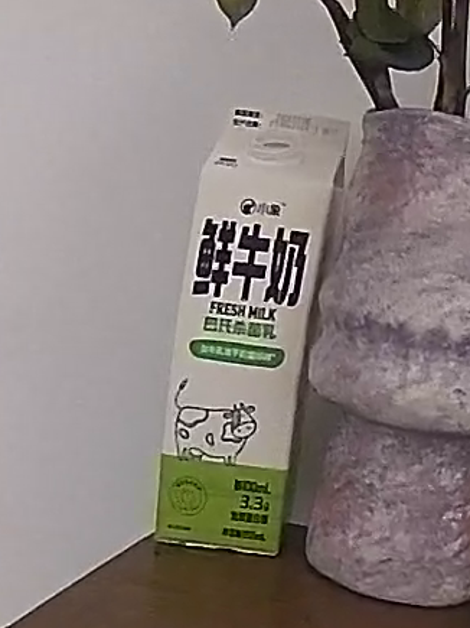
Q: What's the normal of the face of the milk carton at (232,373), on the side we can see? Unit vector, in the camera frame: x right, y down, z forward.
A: [-0.19, 0.09, -0.98]
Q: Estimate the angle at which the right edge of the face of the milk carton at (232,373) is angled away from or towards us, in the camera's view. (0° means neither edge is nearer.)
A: towards by 11 degrees
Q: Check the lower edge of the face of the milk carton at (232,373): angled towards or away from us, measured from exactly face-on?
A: away
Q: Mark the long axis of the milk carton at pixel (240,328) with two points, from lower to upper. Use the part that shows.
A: (215,548) and (280,111)
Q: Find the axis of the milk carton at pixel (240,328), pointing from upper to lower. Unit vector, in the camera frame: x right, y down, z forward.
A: [-0.13, 0.99, 0.11]
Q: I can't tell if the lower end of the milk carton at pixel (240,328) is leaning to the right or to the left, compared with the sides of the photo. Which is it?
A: left
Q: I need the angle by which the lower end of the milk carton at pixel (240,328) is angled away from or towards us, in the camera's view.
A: away by 7 degrees
